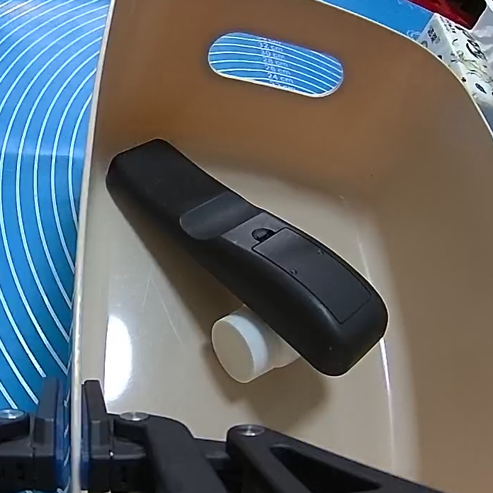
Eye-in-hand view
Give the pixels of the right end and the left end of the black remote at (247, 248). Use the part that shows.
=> (372, 349) and (117, 152)
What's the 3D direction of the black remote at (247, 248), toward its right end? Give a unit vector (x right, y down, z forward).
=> x=0.72, y=0.54, z=-0.44
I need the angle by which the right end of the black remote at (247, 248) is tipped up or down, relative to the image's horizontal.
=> Down by 38 deg.
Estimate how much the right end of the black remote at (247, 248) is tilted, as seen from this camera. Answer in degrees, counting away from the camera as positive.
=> -29
